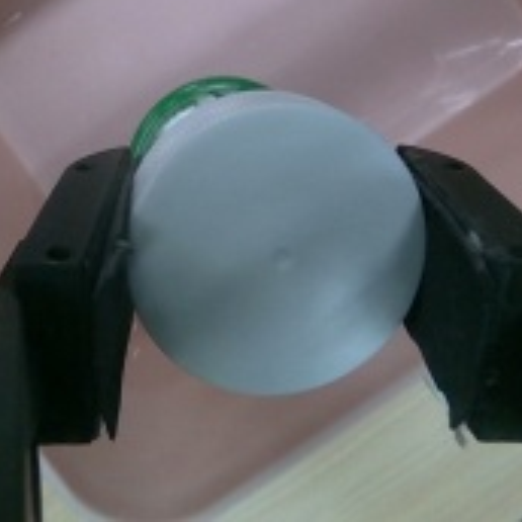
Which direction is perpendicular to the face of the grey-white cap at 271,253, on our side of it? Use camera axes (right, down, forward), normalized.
[0.14, 0.27, -0.95]
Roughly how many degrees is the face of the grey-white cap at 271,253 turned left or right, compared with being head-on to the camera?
Right by 9°.
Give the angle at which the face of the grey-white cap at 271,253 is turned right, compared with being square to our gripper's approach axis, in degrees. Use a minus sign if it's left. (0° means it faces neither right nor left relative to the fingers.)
3
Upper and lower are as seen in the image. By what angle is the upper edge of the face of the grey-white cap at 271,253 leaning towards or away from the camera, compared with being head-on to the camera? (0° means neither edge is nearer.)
Towards the camera by 15°.
